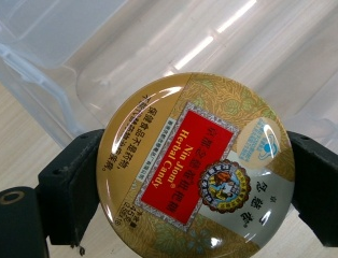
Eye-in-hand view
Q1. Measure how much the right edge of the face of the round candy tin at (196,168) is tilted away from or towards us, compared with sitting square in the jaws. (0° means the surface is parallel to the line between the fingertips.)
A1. 0 degrees

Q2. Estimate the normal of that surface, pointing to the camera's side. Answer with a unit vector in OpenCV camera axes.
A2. (-0.01, -0.07, -1.00)

